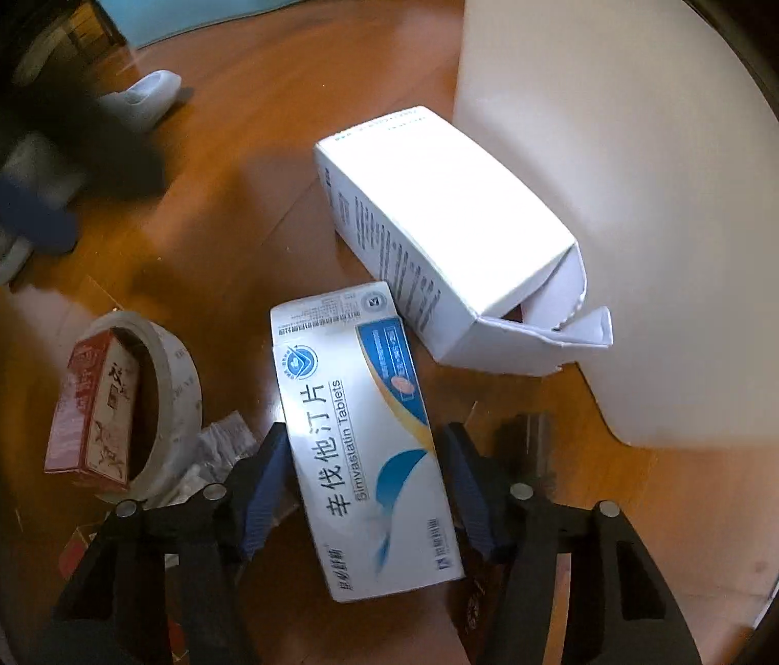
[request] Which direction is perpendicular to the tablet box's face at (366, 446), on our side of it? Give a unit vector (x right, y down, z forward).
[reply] x=0.05, y=-0.32, z=-0.94
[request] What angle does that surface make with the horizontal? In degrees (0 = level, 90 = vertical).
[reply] 2°.
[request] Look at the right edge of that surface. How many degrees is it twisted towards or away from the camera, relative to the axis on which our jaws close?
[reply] 1° towards.
